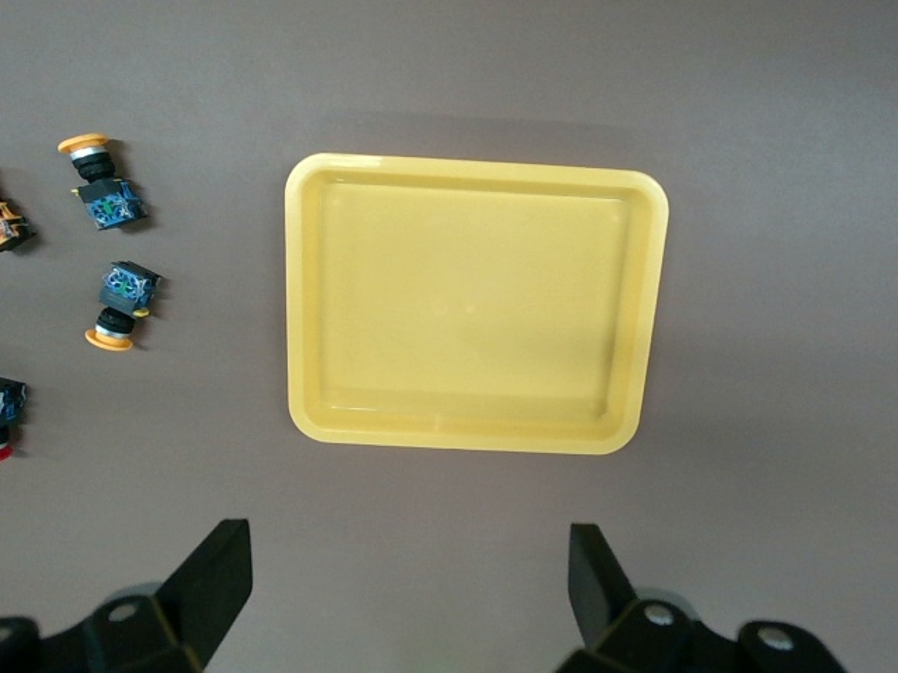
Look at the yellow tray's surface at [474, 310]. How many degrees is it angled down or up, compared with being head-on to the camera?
11° down.
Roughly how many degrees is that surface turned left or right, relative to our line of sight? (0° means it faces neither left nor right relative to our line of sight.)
3° right.
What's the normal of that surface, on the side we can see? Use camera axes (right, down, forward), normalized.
[0.00, 0.23, -0.97]
